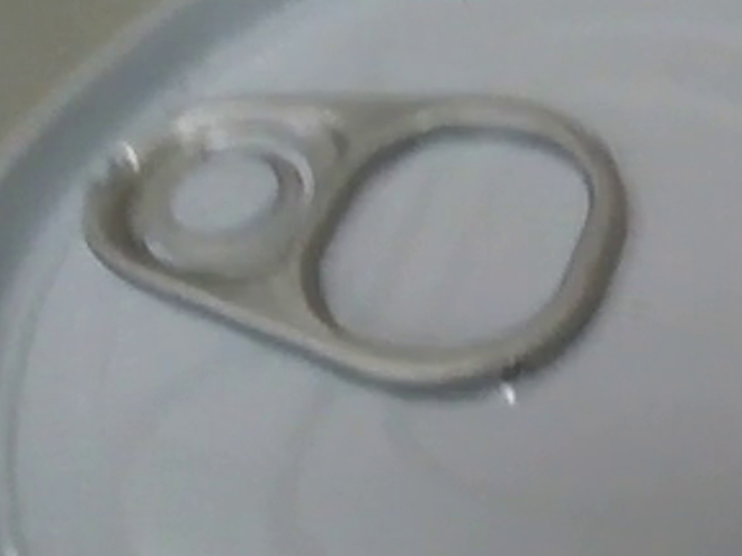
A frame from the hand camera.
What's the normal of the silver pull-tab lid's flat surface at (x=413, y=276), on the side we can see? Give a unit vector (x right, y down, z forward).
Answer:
(-0.22, -0.58, -0.78)
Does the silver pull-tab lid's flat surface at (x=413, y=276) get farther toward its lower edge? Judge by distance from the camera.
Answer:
No.
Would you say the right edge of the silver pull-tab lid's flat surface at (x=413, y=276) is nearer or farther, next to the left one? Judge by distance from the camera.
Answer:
Nearer.
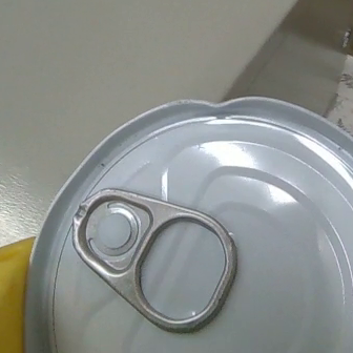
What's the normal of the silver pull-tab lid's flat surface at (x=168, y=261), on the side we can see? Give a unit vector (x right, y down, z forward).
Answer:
(-0.16, -0.18, -0.97)
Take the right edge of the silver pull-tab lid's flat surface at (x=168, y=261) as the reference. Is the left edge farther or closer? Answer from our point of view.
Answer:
Farther.
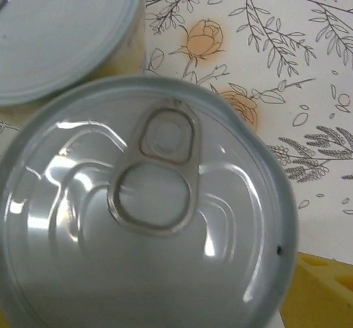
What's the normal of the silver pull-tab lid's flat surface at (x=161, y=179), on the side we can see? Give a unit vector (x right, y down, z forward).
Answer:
(0.14, -0.15, -0.98)
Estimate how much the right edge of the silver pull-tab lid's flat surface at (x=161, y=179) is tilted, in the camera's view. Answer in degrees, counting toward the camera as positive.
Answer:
-5
